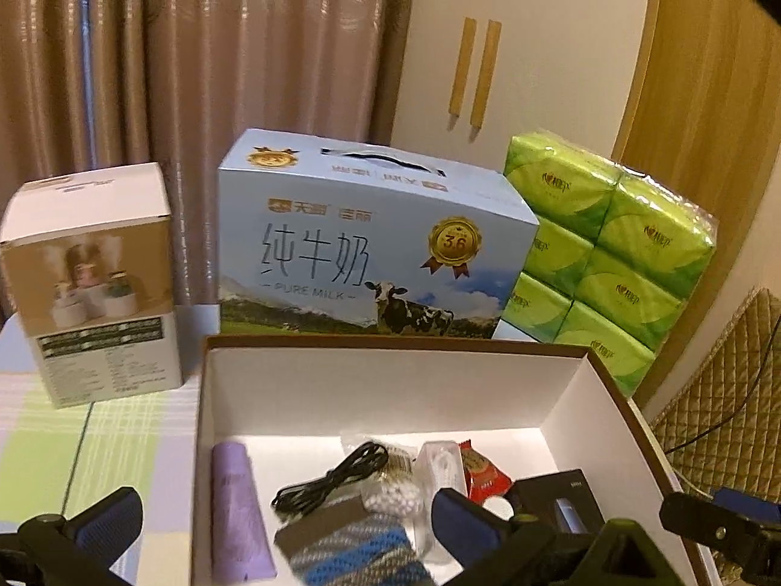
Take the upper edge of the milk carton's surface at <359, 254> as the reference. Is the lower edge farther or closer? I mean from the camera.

farther

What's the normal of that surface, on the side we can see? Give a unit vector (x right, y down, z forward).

[0.07, 0.55, -0.84]

